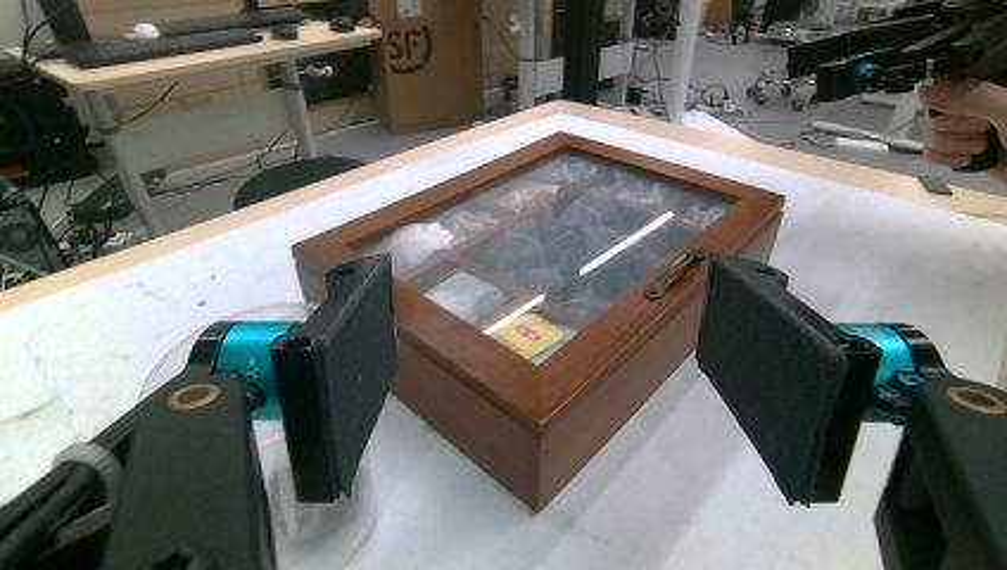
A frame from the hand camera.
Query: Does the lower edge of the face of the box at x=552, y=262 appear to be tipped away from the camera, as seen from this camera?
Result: no
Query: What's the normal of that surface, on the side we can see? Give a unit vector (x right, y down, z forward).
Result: [-0.01, -0.82, -0.58]
